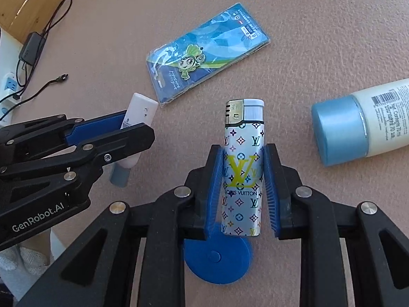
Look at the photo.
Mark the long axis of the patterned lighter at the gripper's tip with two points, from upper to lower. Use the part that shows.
245,98 and 239,236

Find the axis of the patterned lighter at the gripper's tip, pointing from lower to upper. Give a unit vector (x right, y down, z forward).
(0.07, -1.00, 0.02)

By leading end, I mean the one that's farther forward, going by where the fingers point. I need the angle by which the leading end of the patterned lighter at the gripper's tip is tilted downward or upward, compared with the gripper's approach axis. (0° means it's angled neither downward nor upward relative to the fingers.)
up by 58°

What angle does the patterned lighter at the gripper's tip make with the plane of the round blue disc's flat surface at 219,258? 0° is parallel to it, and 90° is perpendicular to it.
4°

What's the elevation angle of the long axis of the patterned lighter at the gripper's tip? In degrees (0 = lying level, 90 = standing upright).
3°

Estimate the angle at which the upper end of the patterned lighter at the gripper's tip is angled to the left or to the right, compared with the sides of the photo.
right by 2°

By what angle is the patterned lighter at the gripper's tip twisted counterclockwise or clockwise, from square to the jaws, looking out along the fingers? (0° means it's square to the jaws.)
CW by 3°

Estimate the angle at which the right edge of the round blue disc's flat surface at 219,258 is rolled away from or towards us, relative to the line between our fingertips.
towards by 10°

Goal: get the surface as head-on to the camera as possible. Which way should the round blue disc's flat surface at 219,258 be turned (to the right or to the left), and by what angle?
turn it right by 17°

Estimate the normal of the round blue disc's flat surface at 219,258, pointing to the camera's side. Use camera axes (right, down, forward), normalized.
(-0.33, -0.11, -0.94)

